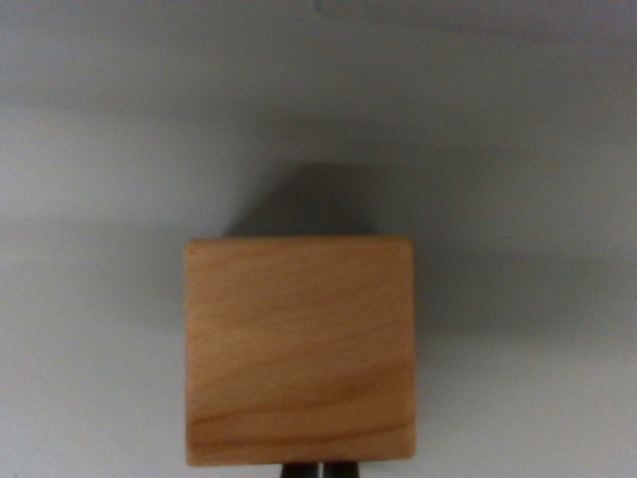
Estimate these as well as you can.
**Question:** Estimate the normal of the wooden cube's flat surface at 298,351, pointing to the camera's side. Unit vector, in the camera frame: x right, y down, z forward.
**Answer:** x=0.00, y=-0.01, z=-1.00

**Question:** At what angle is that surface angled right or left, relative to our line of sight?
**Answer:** Left by 2 deg

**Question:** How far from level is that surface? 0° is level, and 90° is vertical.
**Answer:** 5 deg

